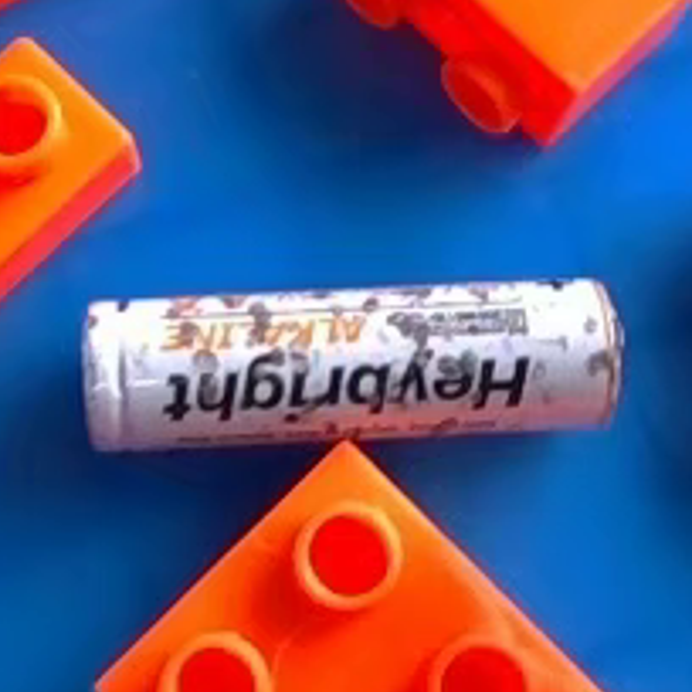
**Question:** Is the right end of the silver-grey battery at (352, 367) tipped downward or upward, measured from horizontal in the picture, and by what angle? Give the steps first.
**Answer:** Ends: right (624, 353); left (84, 380)
Result: upward by 3 degrees

